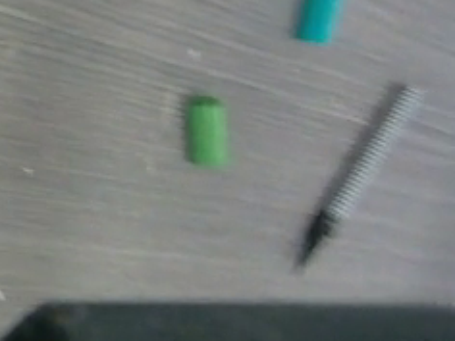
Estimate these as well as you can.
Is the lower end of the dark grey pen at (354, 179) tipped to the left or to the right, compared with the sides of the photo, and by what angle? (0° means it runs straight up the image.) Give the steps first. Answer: Ends: lower (298, 266); upper (415, 87)
Result: Left by 33°
